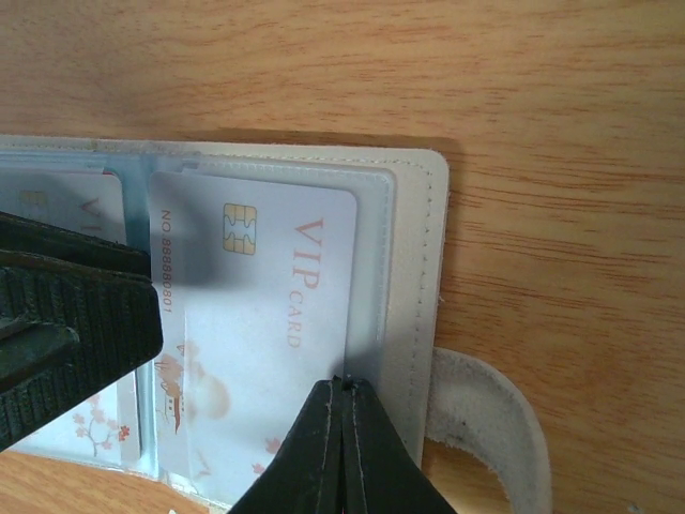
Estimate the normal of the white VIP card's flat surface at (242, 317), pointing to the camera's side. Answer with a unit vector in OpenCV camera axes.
(-0.34, 0.17, -0.93)
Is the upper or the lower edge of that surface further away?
The lower edge
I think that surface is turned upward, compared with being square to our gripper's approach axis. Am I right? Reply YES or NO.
YES
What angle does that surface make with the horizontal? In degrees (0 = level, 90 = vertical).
4 degrees
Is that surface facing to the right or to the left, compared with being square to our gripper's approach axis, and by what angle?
To the left by 20 degrees
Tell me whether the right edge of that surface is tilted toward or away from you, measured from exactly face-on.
Toward me
